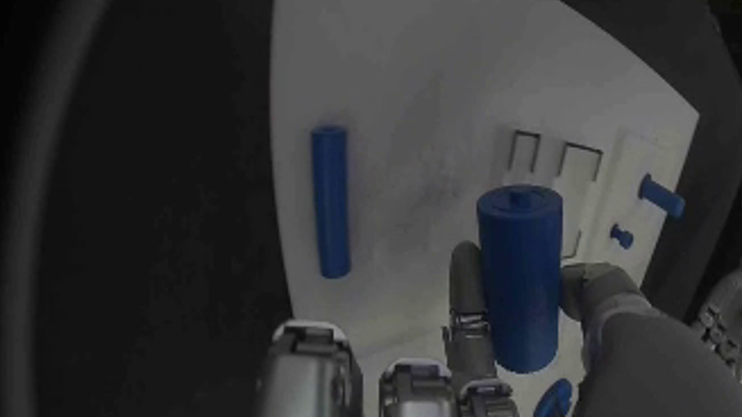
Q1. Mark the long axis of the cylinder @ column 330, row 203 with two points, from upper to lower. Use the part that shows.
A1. column 329, row 127 and column 335, row 278

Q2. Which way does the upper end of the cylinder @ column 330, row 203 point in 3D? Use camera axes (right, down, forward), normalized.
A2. [-0.01, -0.94, -0.33]

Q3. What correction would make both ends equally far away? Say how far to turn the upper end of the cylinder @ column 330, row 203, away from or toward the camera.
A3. turn it away from the camera by 19°

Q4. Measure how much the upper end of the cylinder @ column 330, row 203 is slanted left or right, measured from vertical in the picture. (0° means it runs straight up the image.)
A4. left by 2°

